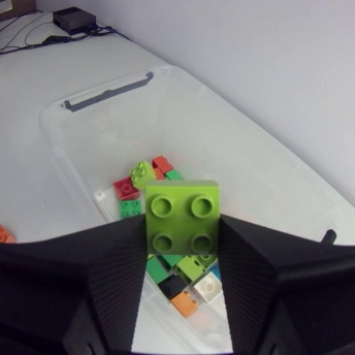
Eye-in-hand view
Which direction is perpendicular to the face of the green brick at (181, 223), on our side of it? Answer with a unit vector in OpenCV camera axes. x=-0.05, y=0.06, z=-1.00
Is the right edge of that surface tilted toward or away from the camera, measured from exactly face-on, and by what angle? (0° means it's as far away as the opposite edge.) 2 deg toward the camera.
